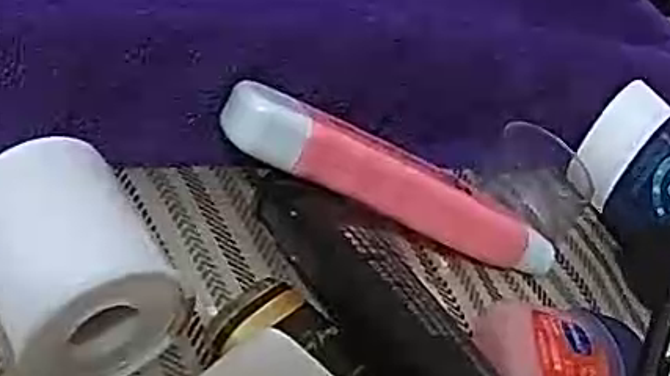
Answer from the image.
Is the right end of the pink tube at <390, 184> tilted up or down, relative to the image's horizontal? down
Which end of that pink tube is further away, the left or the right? right
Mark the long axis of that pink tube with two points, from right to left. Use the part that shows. <552, 269> and <223, 107>
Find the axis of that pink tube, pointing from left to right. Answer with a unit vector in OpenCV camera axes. [0.80, 0.33, 0.50]
